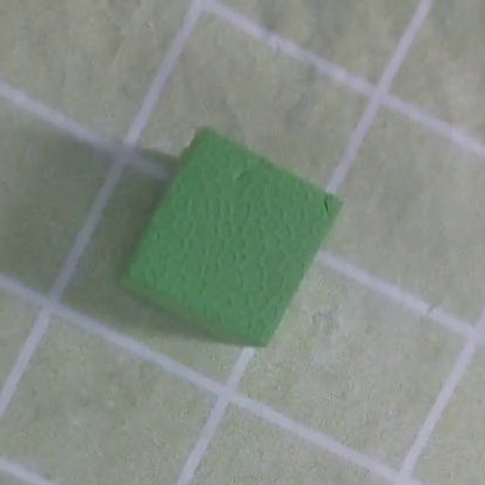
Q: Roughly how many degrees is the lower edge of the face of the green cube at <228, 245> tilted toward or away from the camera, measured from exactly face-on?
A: 6 deg toward
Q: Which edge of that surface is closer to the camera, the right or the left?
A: left
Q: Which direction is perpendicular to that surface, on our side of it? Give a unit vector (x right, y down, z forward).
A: (0.18, -0.10, -0.98)
